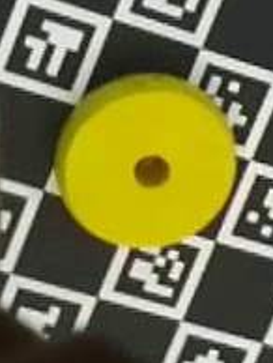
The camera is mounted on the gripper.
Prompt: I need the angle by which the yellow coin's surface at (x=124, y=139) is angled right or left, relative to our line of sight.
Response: 11 degrees right

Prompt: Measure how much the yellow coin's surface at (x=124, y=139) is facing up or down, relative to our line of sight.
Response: 22 degrees down

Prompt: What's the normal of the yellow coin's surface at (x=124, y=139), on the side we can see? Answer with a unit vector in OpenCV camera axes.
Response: (0.18, 0.39, -0.90)

